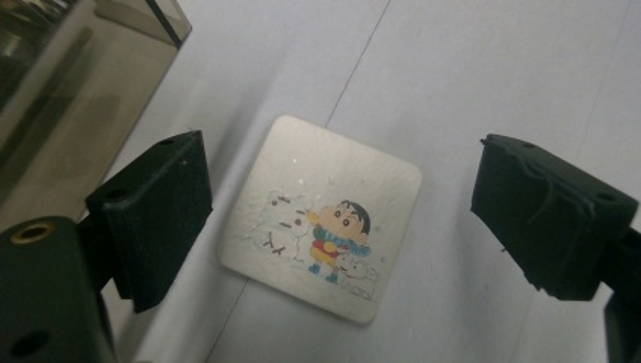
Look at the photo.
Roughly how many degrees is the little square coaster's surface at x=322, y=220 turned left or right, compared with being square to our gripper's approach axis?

2 degrees right

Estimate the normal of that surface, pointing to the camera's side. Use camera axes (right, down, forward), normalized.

[0.02, -0.21, -0.98]

